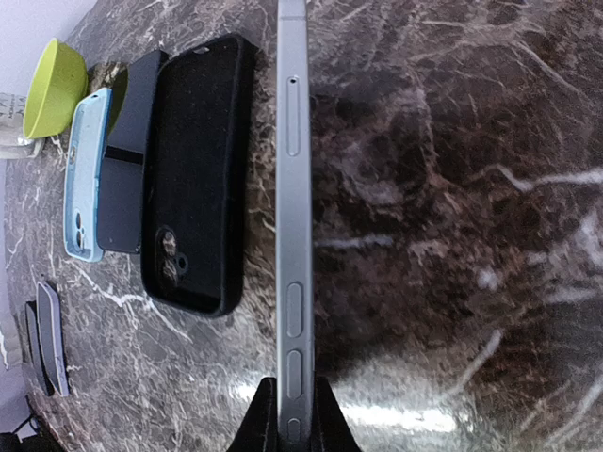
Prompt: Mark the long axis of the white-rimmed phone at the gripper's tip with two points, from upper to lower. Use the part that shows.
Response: column 291, row 0 and column 297, row 451

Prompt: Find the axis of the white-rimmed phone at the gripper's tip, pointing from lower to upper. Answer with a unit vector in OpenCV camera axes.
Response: (-0.01, -1.00, 0.09)

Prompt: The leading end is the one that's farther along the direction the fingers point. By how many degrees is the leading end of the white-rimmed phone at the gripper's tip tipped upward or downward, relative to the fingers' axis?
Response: 59° upward

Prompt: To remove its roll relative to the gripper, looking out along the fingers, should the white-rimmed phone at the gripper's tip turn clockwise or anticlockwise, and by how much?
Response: 0°

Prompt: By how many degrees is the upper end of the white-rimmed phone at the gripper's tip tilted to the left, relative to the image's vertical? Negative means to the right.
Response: 1

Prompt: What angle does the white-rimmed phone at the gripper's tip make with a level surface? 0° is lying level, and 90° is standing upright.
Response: 4°

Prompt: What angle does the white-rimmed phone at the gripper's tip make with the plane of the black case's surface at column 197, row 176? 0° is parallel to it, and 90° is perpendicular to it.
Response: 5°

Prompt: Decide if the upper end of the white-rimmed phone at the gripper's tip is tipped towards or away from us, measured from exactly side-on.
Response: Away from us

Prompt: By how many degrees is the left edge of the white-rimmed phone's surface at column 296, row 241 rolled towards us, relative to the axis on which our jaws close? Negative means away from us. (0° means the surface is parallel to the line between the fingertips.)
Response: -3

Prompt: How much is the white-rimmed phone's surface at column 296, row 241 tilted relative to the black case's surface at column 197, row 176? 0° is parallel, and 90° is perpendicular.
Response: 30°

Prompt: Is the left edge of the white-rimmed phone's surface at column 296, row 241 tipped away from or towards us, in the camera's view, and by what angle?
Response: 3° away from us

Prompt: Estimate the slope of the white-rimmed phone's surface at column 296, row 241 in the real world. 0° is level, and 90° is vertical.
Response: 29°

